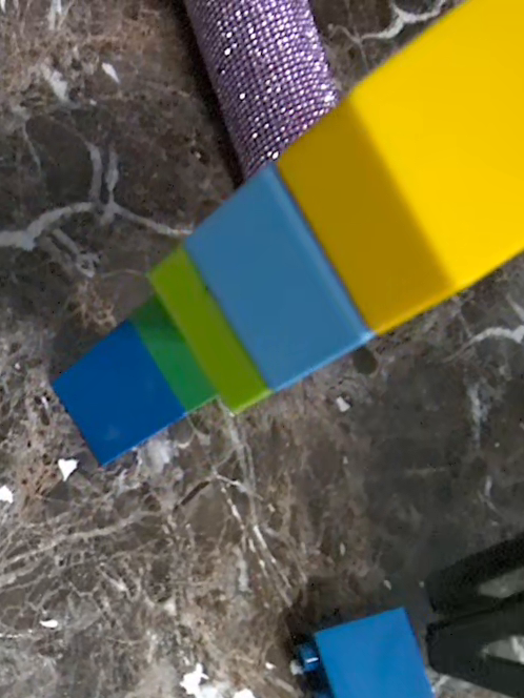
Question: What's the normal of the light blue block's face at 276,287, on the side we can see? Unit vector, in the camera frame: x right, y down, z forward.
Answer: (-0.43, 0.36, -0.83)

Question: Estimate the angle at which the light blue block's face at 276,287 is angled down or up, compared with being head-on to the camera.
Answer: Down by 20°

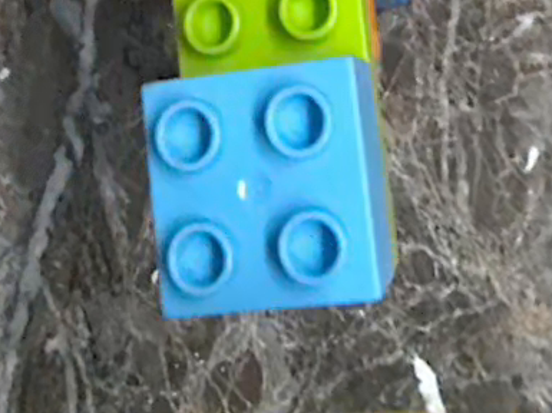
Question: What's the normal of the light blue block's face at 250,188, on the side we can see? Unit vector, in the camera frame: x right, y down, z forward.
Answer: (-0.18, 0.11, -0.98)

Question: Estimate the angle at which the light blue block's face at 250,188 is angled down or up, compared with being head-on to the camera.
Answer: Down by 5°

